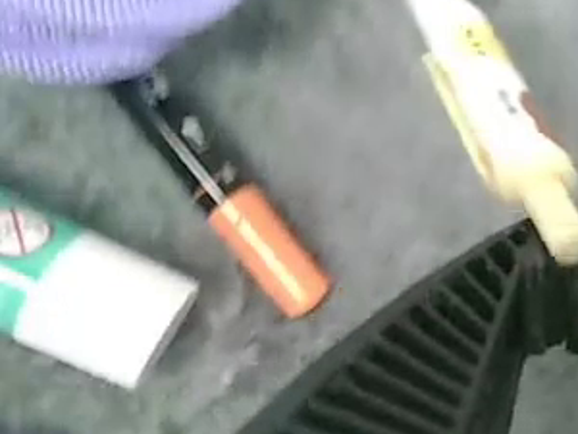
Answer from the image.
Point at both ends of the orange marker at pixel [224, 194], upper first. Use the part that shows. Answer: [129, 75] and [314, 307]
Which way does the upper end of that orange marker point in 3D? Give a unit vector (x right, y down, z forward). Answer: x=-0.60, y=-0.79, z=0.14
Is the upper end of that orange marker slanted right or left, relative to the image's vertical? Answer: left
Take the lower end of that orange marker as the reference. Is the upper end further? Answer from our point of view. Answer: yes
